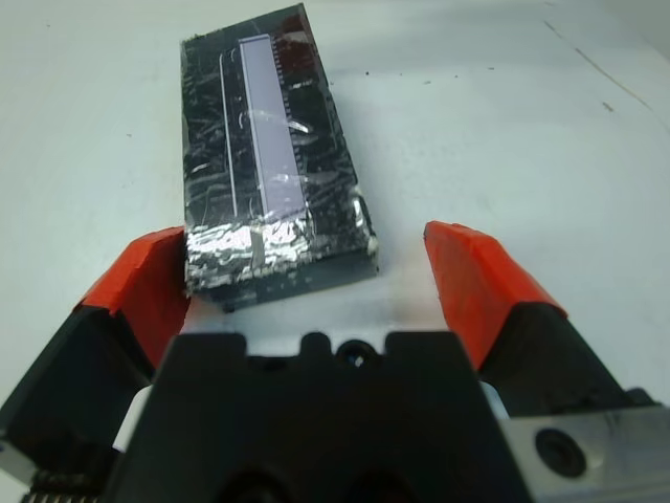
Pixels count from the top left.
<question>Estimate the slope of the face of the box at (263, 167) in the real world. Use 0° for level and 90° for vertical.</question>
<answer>4 deg</answer>
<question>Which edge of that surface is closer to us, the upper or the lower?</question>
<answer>lower</answer>
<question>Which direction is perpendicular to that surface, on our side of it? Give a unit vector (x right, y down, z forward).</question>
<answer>x=-0.06, y=-0.44, z=-0.89</answer>
